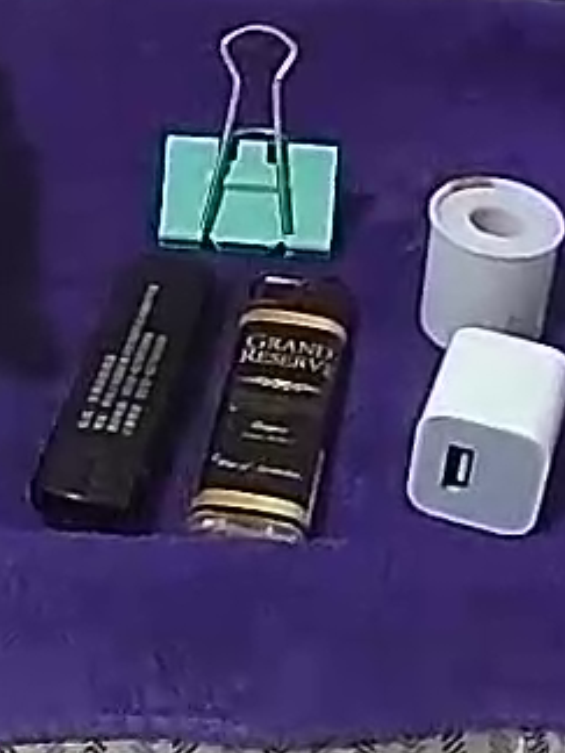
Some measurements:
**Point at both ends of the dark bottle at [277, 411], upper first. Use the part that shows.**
[305, 280] and [249, 542]

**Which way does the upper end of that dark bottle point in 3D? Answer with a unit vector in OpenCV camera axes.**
[0.14, -0.66, 0.74]

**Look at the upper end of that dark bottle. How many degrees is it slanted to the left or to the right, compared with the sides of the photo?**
to the right by 12°

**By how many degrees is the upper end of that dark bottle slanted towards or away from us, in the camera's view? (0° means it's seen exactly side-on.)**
away from us by 47°

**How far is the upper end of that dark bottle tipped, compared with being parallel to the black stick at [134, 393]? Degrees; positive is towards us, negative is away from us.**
-1

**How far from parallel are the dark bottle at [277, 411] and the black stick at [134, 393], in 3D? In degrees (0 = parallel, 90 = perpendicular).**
4°

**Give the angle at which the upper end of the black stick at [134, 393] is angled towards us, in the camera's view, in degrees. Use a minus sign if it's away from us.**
-45

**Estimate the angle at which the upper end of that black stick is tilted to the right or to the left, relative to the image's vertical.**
to the right by 24°

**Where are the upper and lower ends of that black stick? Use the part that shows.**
[196, 254] and [74, 533]

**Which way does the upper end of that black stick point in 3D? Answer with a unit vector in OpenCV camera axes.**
[0.22, -0.64, 0.73]

